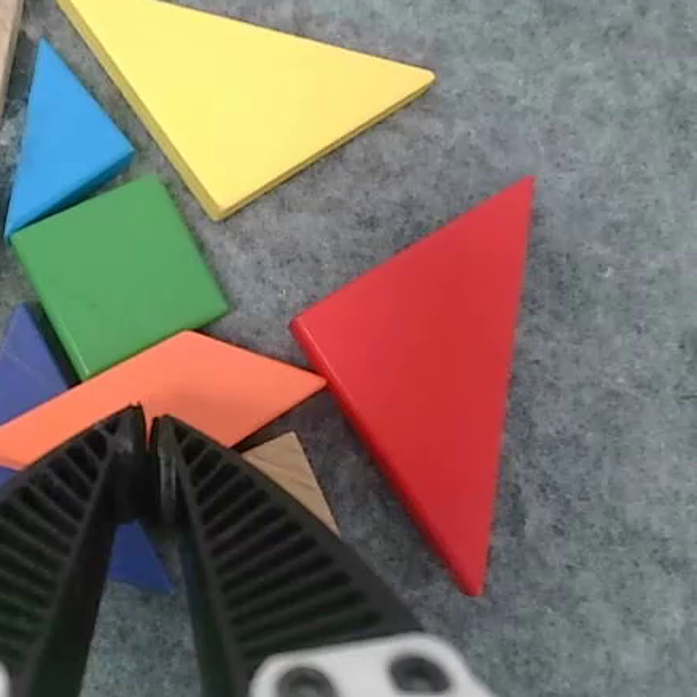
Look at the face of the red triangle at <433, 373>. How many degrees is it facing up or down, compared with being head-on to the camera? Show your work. Normal (right, down, forward): x=0.35, y=-0.20, z=-0.92
Result: up by 11°
